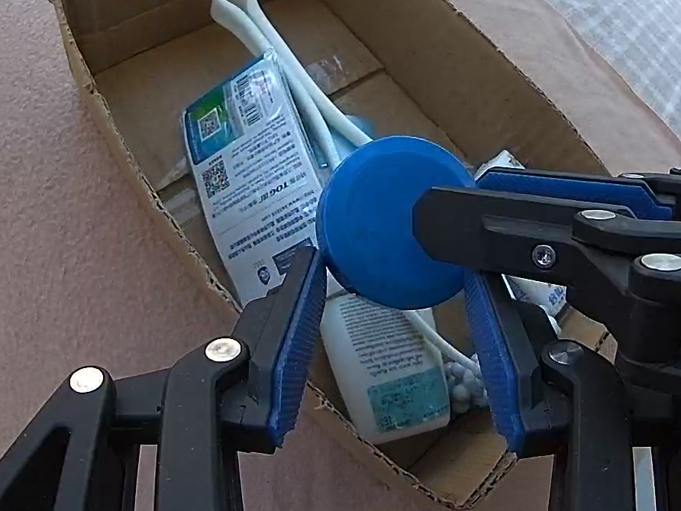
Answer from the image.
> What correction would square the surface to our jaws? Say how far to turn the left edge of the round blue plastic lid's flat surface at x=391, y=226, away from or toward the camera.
Turn it away from the camera by 7 degrees
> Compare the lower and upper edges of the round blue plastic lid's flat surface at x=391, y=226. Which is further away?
Upper
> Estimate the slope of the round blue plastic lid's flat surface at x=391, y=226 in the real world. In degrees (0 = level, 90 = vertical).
19 degrees
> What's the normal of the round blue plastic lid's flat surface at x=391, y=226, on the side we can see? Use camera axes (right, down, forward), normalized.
(0.02, -0.08, -1.00)
